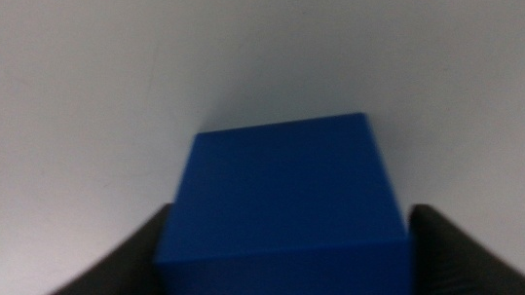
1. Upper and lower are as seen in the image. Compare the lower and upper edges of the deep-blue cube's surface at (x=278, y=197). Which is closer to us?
The lower edge
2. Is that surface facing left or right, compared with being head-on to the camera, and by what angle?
Left by 9 deg
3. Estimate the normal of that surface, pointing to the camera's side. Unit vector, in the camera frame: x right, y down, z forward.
(-0.12, -0.84, -0.53)
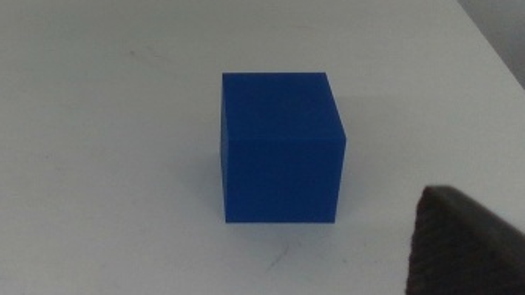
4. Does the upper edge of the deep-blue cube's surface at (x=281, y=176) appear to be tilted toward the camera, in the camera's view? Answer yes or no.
Yes
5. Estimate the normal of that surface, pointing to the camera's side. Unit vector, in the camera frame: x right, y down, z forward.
(0.08, 0.66, -0.75)
